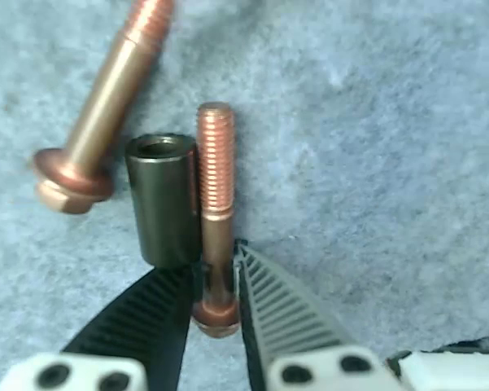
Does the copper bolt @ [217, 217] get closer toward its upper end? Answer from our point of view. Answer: yes
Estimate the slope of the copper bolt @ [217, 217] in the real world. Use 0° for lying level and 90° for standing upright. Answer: 1°
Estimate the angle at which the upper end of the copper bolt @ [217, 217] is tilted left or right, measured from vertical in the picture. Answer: 0°
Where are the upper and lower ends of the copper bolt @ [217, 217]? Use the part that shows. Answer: [216, 103] and [217, 336]
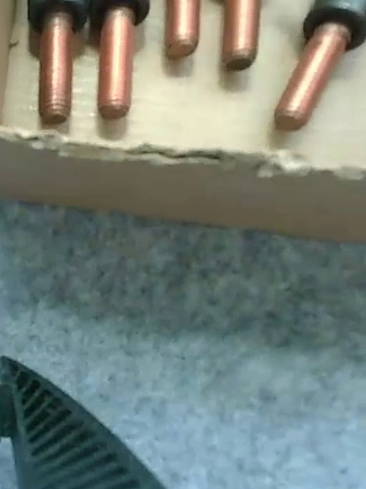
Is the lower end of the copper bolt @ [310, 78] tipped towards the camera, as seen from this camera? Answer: yes
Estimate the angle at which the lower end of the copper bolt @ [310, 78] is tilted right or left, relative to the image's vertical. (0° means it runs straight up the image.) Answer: left by 26°
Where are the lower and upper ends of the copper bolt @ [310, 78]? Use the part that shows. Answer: [284, 130] and [337, 23]
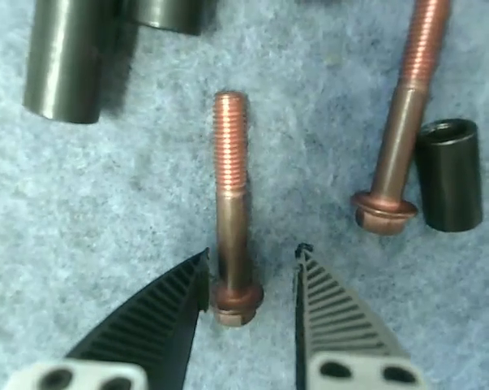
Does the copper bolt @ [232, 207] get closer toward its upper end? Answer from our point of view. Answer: yes
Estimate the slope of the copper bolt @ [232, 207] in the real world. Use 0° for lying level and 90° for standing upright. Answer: 6°
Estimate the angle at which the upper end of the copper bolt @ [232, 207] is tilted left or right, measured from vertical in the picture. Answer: left by 3°
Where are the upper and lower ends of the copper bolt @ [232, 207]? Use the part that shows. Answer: [226, 91] and [238, 326]
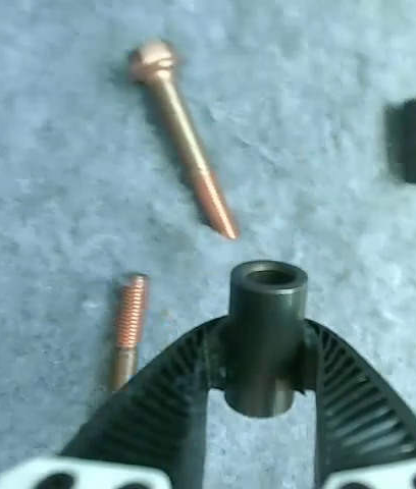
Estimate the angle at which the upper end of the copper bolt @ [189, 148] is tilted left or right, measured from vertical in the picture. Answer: left by 23°
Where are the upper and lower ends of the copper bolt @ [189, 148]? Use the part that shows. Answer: [145, 43] and [229, 240]
